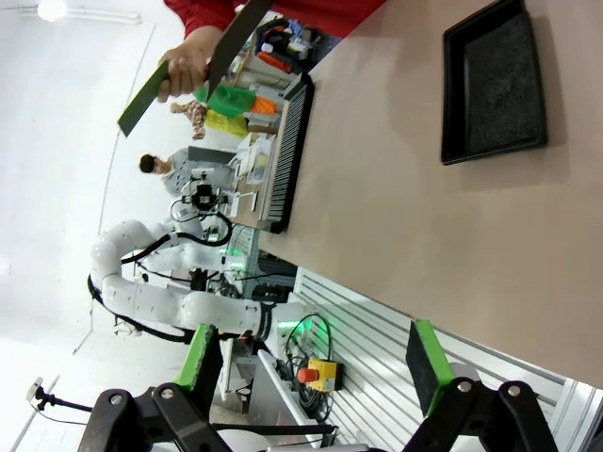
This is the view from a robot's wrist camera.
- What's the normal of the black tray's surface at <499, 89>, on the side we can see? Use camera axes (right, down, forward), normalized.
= [-0.94, -0.17, -0.30]
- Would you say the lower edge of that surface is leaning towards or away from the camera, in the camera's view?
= Towards.
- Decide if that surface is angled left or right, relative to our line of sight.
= Left.
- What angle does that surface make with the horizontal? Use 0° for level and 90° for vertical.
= 2 degrees.
